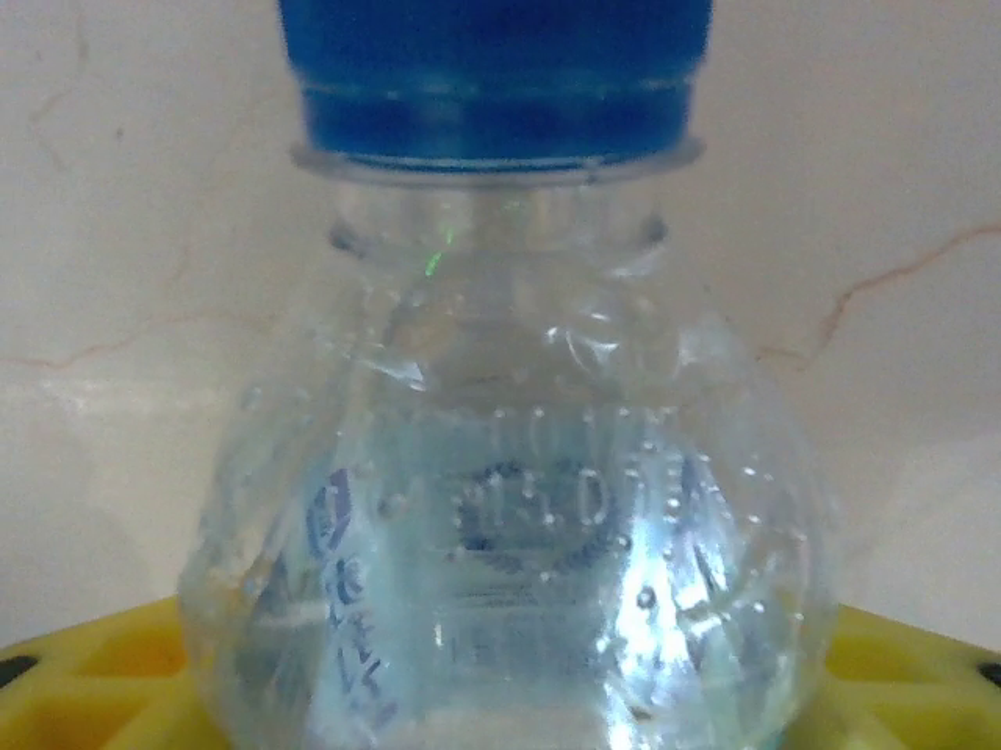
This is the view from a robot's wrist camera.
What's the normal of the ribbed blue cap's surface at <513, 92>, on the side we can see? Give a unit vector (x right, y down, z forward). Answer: [0.05, 0.46, -0.89]
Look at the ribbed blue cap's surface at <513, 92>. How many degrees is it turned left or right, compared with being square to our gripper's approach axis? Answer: 3° right
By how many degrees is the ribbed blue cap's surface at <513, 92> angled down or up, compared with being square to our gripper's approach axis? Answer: 1° down
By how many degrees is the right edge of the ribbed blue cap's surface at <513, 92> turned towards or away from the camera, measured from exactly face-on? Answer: 4° away
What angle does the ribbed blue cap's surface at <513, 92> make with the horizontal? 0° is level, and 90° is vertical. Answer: 2°
